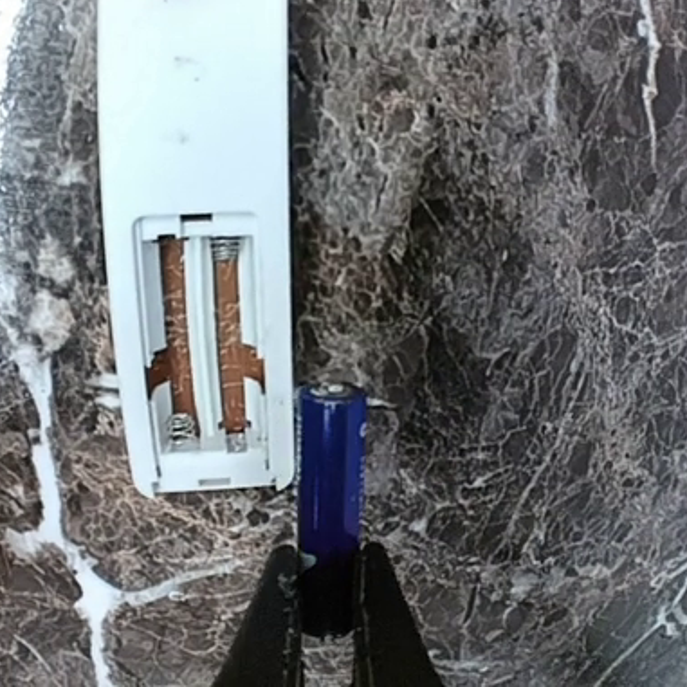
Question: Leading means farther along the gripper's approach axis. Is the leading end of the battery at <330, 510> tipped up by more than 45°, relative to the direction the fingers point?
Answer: yep

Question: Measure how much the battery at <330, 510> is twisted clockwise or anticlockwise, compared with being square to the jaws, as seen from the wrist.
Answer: clockwise by 1°

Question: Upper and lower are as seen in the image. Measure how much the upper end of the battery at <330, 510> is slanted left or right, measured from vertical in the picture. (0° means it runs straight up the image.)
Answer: right by 1°

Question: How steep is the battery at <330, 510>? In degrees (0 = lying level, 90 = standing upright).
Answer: 11°

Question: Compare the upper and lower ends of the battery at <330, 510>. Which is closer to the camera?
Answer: the upper end

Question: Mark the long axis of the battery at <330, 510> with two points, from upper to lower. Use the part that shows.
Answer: <332, 384> and <328, 635>

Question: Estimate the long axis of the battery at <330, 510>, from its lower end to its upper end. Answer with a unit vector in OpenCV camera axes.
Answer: (0.01, -0.99, -0.16)

